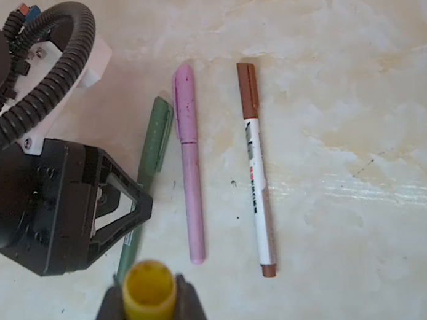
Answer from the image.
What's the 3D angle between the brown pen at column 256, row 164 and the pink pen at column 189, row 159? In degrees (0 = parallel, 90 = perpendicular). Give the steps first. Ends: lower column 269, row 277; upper column 245, row 62
Axis, upper to lower (right, down, forward): [0.08, 0.99, -0.07]
Other ends: upper column 182, row 63; lower column 198, row 264
Other axis, lower to upper: [-0.08, -0.99, 0.06]
Result: 1°
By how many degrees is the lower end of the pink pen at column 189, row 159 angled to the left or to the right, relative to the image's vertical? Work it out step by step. Ends: lower column 198, row 264; upper column 182, row 63
Result: 5° to the right
